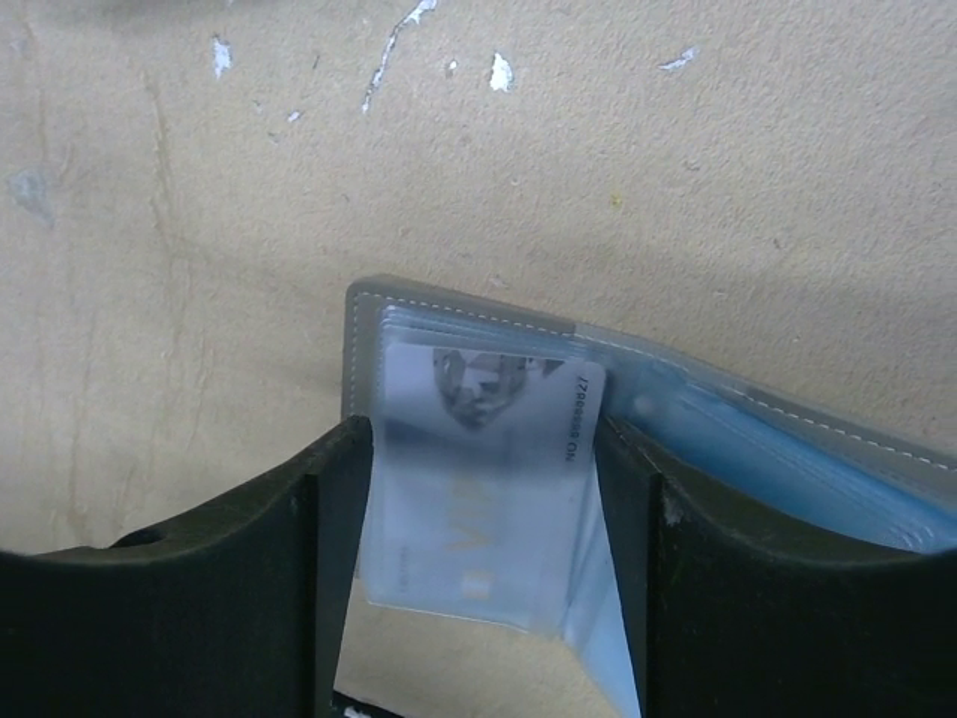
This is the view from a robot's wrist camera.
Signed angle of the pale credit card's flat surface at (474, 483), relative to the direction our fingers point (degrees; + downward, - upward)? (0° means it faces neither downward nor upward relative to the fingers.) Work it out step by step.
Normal (right, down, forward): (-0.21, 0.38, -0.90)
Fingers: (0.01, -0.77, 0.64)
Result: -28
